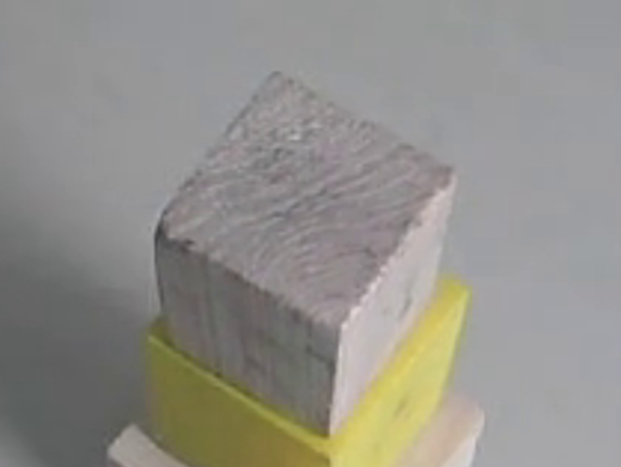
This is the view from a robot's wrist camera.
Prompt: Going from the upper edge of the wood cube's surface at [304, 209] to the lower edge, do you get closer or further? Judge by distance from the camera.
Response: closer

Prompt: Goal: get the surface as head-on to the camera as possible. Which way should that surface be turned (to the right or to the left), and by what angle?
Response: 0 degrees

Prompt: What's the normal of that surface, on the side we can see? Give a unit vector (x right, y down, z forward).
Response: [0.00, -0.58, -0.82]

